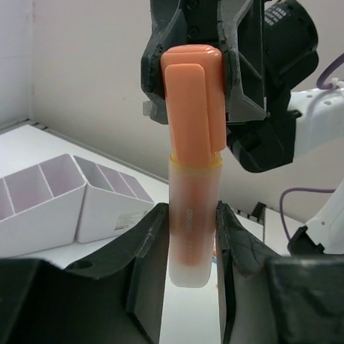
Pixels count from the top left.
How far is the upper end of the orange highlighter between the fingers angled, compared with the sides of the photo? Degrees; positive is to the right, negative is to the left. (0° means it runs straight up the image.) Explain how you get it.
Ends: upper x=196, y=45; lower x=194, y=286
Result: 0
